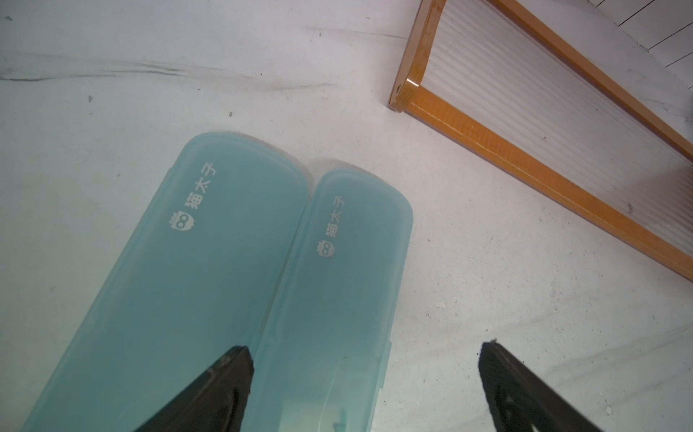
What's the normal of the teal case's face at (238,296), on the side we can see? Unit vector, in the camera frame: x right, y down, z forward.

x=0.29, y=-0.18, z=-0.94

